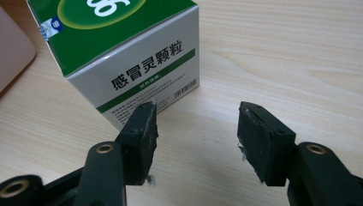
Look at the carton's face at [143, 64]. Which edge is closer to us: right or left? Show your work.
Normal (right, down, forward): [0.59, 0.67, -0.44]
Result: left

